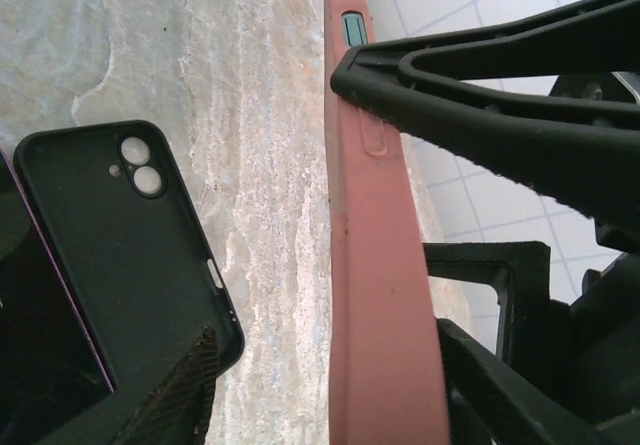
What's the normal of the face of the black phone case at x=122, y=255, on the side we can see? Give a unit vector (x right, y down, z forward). x=0.76, y=-0.23, z=-0.61
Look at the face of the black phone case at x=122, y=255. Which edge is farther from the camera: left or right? right
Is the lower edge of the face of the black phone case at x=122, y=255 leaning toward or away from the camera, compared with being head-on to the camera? toward
